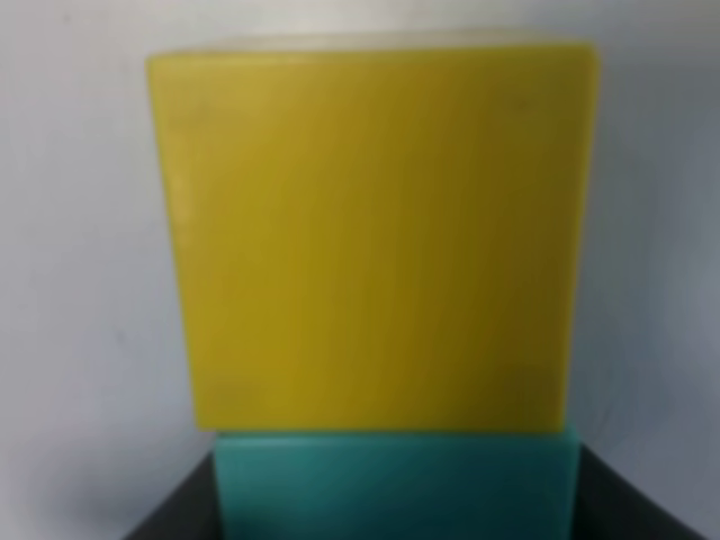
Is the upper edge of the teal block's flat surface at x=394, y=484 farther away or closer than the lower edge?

Closer.

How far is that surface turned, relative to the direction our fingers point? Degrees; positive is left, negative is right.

2

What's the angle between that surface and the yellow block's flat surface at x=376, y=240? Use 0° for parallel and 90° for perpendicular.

1°.

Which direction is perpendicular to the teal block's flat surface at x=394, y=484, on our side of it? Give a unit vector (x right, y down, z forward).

[-0.03, 0.34, -0.94]

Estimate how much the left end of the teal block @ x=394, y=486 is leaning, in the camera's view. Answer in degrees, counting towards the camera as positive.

0

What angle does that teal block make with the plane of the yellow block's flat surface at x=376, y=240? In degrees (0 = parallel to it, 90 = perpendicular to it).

1°.

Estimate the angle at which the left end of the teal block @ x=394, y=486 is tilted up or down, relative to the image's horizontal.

1° down.

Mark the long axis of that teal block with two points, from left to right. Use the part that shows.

x=212, y=489 and x=582, y=485

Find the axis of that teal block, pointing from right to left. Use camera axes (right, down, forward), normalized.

[-1.00, 0.03, 0.04]

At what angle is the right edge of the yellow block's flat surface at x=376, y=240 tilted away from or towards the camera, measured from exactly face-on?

0°.

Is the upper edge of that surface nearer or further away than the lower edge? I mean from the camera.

Nearer.

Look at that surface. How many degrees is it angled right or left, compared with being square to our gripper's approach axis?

1° left.

